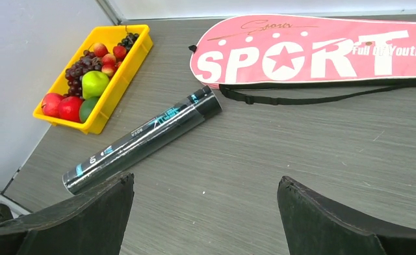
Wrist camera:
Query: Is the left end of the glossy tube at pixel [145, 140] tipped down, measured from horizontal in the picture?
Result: yes
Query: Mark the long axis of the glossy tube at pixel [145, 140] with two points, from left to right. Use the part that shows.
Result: [66, 187] and [216, 98]
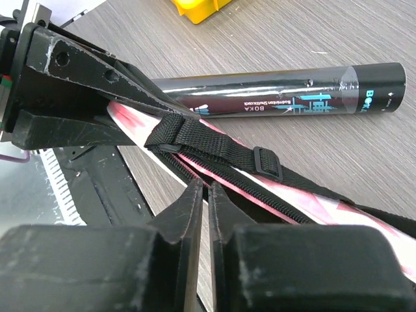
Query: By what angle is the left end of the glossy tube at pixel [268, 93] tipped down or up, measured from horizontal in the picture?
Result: down by 2°
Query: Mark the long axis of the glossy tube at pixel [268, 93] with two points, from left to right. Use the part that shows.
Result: [155, 97] and [405, 88]
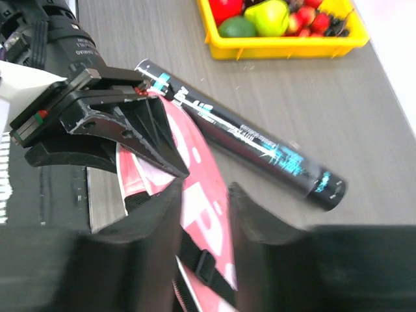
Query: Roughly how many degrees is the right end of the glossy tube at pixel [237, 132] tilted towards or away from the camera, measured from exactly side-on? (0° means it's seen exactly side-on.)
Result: away by 5°
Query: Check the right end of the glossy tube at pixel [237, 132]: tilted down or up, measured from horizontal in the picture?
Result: down
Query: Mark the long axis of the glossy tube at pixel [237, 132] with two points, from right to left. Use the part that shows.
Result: [339, 201] and [137, 65]
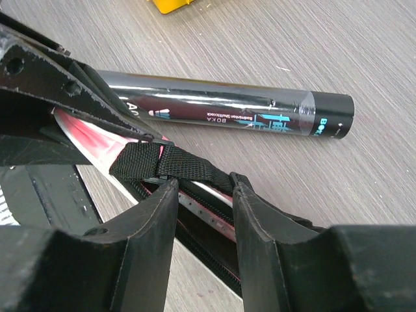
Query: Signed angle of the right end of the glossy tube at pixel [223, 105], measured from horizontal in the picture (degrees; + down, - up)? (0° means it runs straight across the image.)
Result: 6
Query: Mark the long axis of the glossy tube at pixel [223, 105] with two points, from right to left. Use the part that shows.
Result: [353, 120] and [97, 91]
